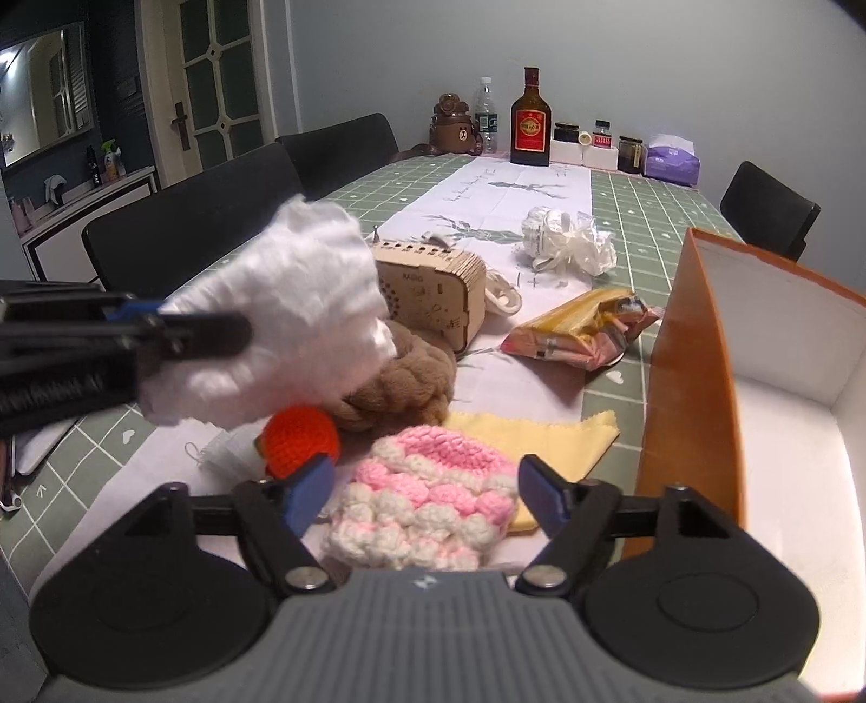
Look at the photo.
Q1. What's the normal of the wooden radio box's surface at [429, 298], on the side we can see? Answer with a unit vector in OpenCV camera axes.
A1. (-0.44, 0.54, -0.72)

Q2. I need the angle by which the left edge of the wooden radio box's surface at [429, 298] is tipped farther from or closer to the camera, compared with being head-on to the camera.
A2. 30 deg farther from the camera

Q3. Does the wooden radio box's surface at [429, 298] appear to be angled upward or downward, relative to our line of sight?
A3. downward

